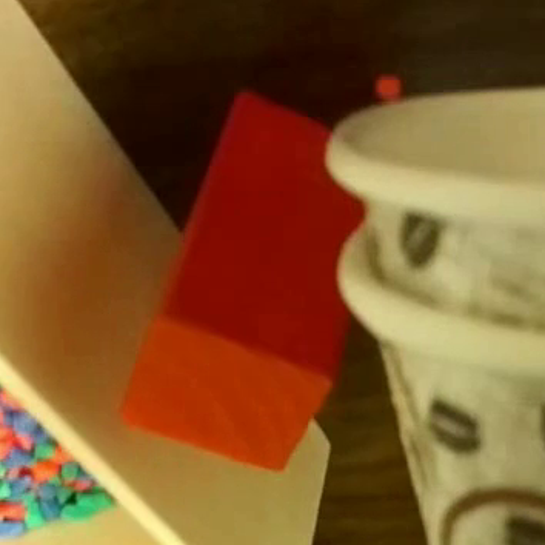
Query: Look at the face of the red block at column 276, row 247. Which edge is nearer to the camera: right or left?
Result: The left edge
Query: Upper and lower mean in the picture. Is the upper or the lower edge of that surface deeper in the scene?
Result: The upper edge
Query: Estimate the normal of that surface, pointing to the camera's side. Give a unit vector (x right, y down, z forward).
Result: [0.22, -0.65, -0.72]
